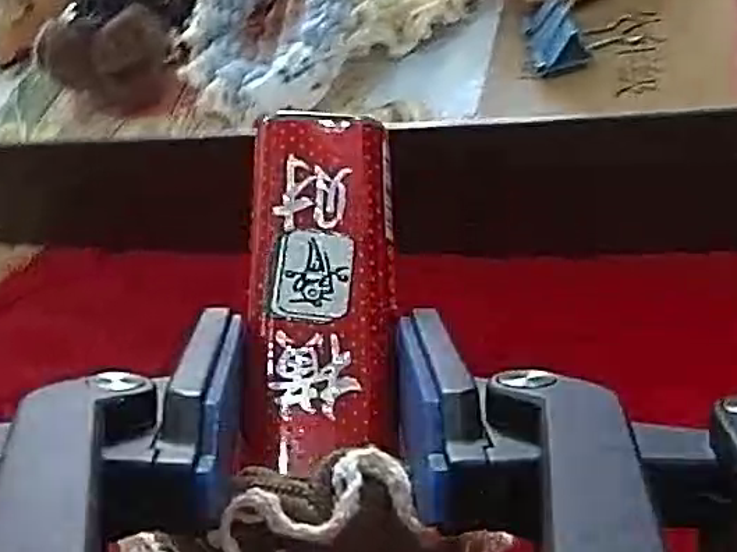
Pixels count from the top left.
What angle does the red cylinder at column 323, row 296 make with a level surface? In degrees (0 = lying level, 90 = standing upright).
8°

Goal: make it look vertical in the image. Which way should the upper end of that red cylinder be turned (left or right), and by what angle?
0°

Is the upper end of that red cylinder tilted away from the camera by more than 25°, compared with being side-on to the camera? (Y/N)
Y

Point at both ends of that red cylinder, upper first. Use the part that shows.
column 323, row 115 and column 324, row 476

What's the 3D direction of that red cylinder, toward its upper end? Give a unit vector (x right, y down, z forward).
[-0.03, -0.83, 0.56]

